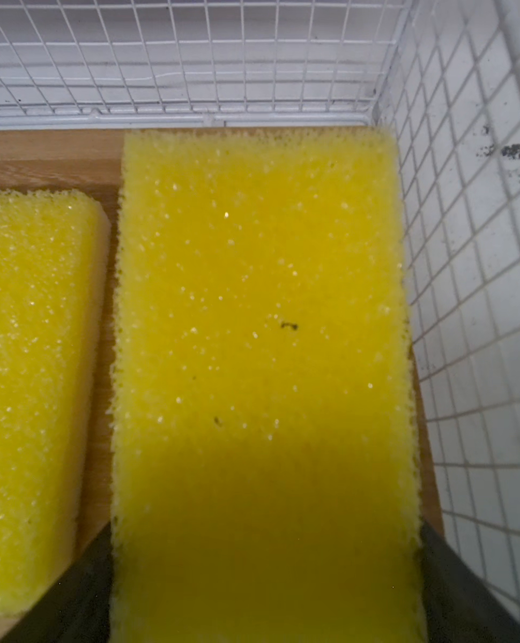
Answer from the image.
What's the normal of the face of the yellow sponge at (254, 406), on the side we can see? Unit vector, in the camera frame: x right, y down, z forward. x=-0.04, y=-0.12, z=-0.99
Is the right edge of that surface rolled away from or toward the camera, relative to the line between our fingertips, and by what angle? 2° toward the camera
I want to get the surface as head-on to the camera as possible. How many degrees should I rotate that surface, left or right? turn it 3° right
